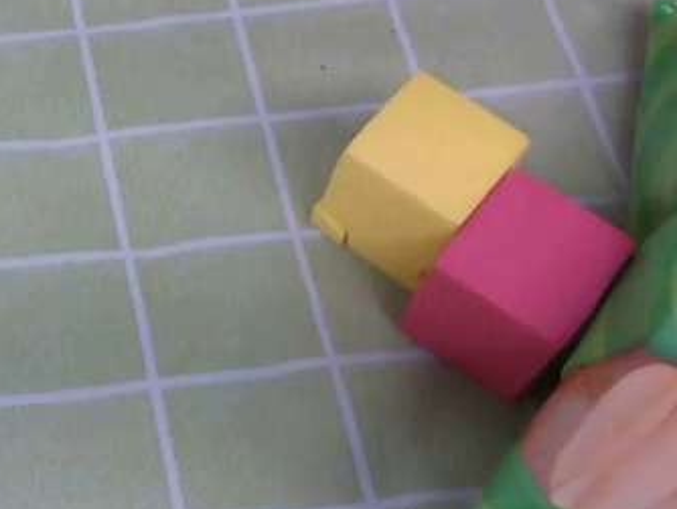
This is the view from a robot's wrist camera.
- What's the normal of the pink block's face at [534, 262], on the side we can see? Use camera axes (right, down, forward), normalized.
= (0.19, -0.48, -0.86)
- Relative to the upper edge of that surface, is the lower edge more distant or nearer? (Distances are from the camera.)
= Nearer.
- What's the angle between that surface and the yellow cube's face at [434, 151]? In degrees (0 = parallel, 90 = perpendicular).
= 1 degree.
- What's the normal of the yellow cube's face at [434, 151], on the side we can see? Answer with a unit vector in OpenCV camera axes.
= (0.20, -0.49, -0.85)
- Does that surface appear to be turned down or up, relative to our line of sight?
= Up.
